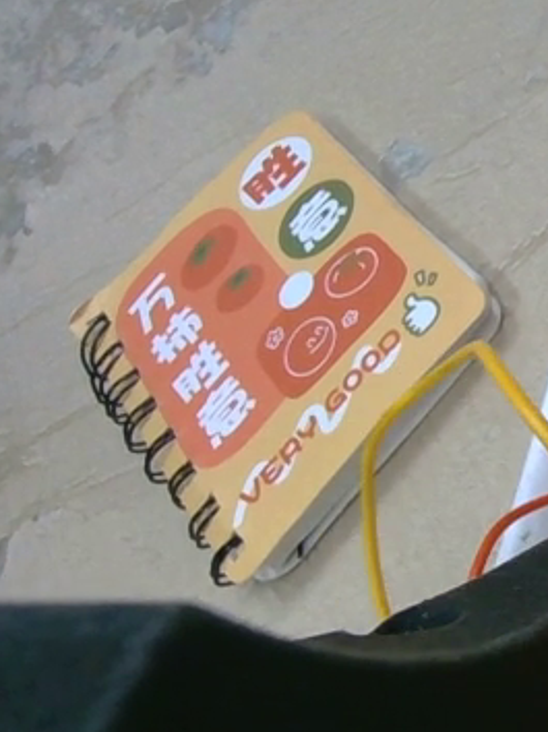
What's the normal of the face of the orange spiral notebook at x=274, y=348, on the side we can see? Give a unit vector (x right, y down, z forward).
x=-0.73, y=-0.36, z=-0.59
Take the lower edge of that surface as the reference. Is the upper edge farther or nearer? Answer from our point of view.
farther
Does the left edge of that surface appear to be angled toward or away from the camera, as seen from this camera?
away
